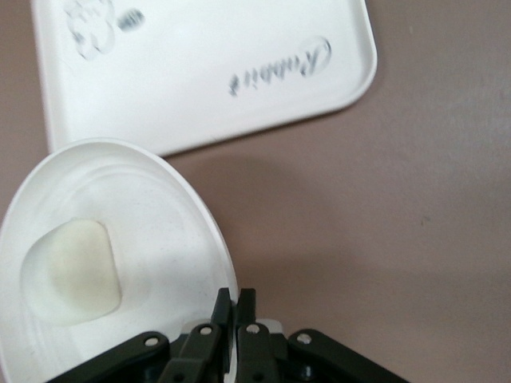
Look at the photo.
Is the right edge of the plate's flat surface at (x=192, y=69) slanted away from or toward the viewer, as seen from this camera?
Toward the viewer.
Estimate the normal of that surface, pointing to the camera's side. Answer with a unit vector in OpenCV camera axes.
x=-0.29, y=-0.04, z=-0.96
